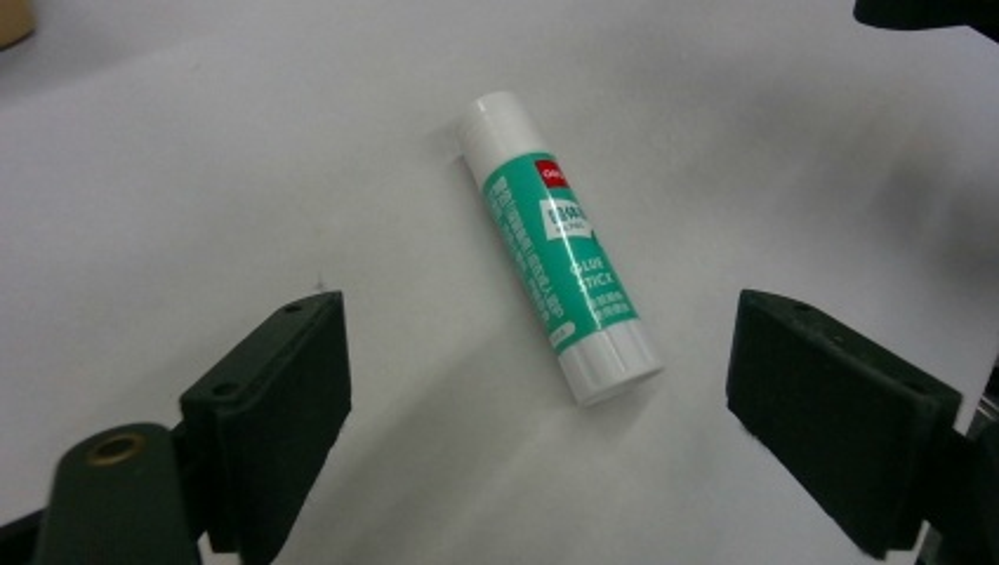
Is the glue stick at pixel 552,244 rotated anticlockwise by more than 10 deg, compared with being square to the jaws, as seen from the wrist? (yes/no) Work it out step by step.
Ends: upper 476,99; lower 627,389
Axis, lower to upper (right, down, forward): [-0.39, -0.85, 0.36]
Fingers: [0.00, -0.32, 0.95]
Result: yes

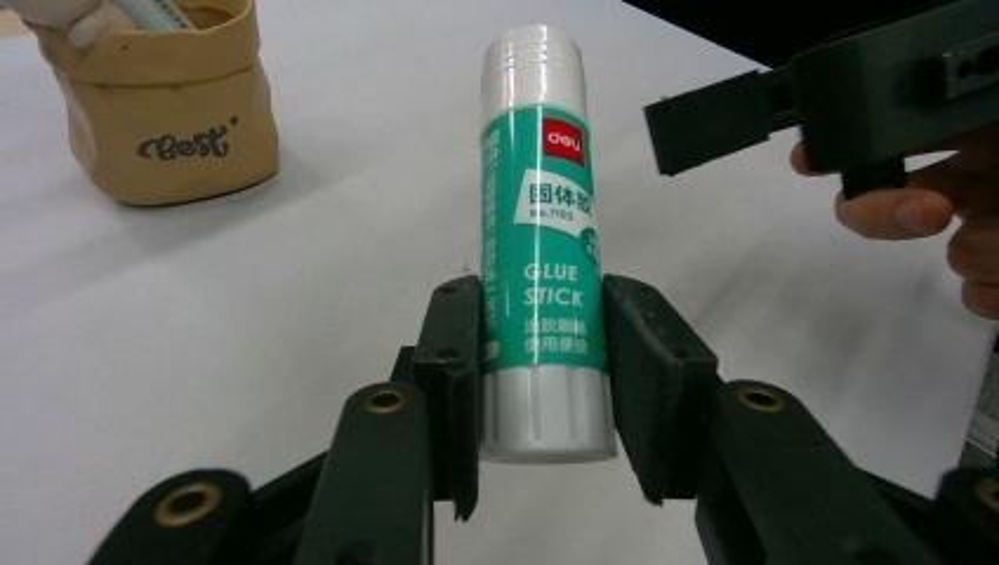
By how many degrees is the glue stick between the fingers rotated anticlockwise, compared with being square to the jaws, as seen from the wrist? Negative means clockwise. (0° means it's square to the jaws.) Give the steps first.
Ends: upper 528,26; lower 553,462
Axis, lower to upper (right, down, forward): [-0.02, -0.93, 0.36]
Fingers: [0.00, -0.32, 0.95]
Result: 2

